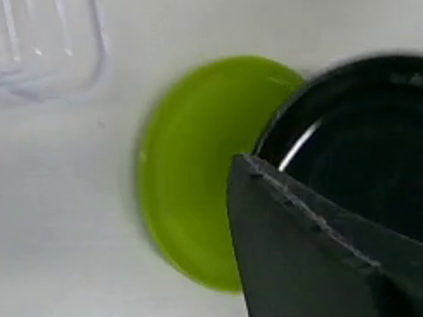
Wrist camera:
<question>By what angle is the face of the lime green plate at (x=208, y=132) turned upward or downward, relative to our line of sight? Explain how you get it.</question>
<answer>Normal (right, down, forward): (0.51, 0.16, -0.84)
Result: Downward by 9 degrees.</answer>
